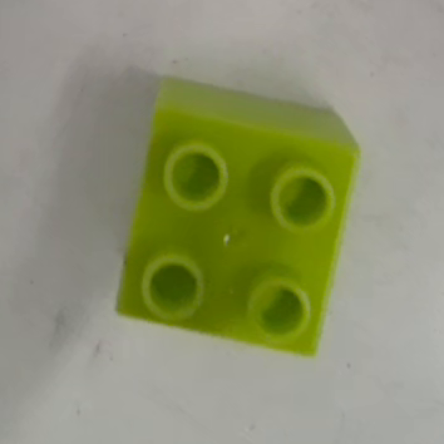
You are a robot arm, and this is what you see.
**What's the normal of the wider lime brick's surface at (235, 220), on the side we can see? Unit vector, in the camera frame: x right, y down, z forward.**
(0.07, 0.37, -0.92)

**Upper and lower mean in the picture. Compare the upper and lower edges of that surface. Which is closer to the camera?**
The upper edge

